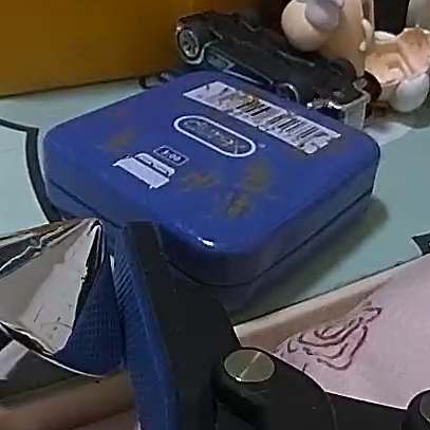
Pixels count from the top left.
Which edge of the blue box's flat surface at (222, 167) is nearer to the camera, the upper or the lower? The lower edge.
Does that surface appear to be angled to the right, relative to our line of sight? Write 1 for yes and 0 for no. 1
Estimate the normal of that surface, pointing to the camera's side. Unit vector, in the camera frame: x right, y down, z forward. x=0.12, y=-0.77, z=-0.63
